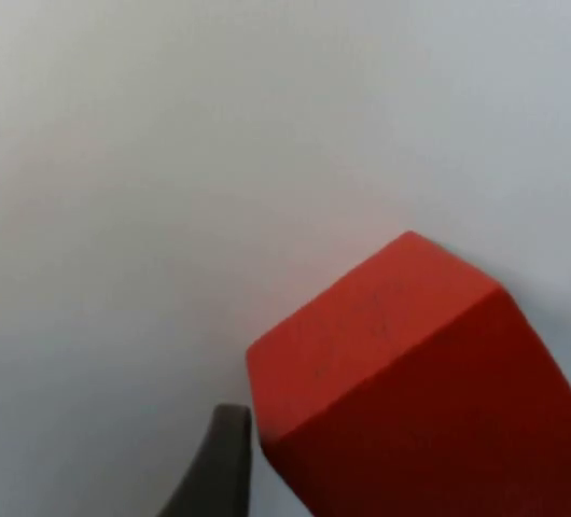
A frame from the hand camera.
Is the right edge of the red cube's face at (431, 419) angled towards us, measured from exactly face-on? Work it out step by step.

Normal (right, down, forward): x=0.14, y=0.25, z=-0.96
Result: Nope

